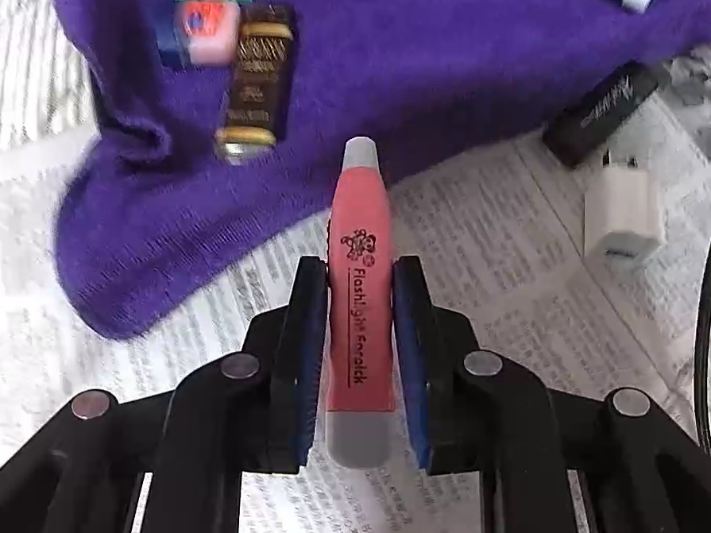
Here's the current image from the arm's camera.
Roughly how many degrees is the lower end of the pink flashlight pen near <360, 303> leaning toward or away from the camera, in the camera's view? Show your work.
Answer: Ends: lower <360, 468>; upper <360, 137>
Axis, upper to lower (right, down, forward): x=0.00, y=0.97, z=-0.24
Result: 11 deg toward.
